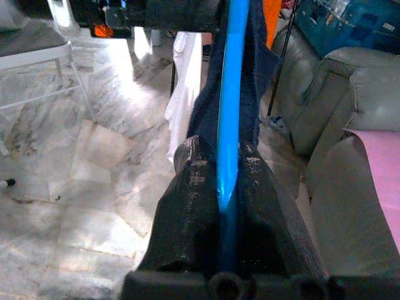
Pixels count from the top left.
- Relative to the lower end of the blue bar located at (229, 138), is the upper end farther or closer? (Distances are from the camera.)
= Farther.
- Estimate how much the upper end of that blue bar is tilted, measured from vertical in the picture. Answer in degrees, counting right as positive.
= 2
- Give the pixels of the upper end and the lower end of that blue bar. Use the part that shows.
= (234, 0) and (224, 271)
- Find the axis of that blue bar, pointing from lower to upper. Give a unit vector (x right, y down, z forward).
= [0.08, -0.93, 0.37]
